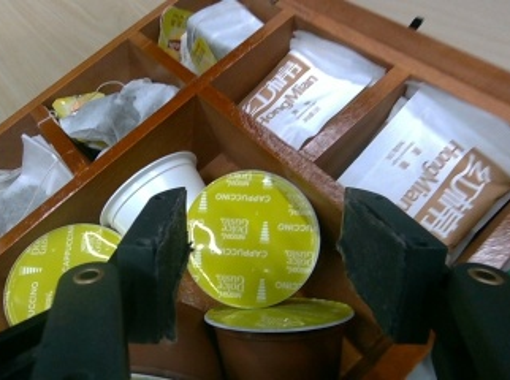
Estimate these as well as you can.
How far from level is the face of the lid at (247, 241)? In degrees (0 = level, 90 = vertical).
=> 6°
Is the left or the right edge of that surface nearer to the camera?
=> the right edge
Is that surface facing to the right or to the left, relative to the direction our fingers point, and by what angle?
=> 17° to the left
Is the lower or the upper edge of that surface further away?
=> the upper edge
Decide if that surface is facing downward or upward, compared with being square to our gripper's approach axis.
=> upward
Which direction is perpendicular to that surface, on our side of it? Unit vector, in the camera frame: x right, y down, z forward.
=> [-0.17, -0.35, -0.92]
